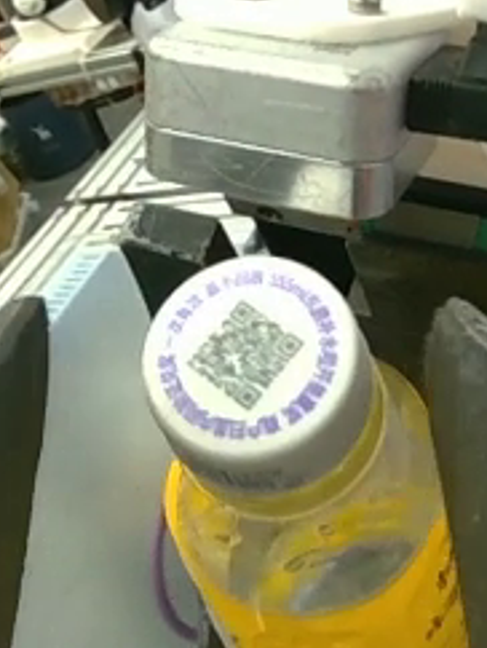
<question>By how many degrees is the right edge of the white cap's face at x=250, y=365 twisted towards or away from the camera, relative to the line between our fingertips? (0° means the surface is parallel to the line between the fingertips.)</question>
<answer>Towards by 12°</answer>
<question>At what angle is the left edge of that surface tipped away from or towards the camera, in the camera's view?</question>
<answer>Away by 13°</answer>
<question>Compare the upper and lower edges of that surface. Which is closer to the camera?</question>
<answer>Lower</answer>
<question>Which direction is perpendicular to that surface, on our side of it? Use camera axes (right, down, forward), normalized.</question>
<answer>[-0.22, -0.40, -0.89]</answer>
